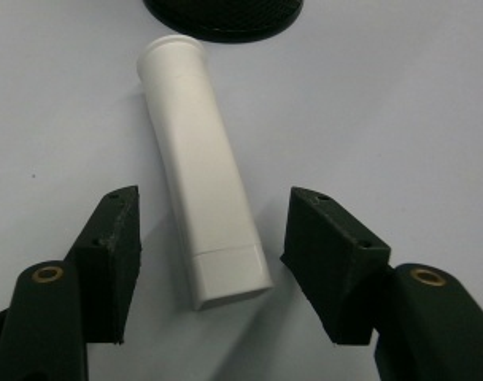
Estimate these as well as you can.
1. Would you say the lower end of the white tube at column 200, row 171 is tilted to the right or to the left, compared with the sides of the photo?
Right.
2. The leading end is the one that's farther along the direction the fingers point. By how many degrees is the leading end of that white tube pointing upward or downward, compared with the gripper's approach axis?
Up by 48°.
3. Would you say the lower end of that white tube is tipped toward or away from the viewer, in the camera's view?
Toward.
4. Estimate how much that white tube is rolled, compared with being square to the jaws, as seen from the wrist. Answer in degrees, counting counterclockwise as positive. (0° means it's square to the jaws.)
18
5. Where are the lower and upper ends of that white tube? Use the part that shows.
column 238, row 300 and column 161, row 38
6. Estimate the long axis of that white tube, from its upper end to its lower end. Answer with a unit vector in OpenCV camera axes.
(0.29, 0.89, -0.36)
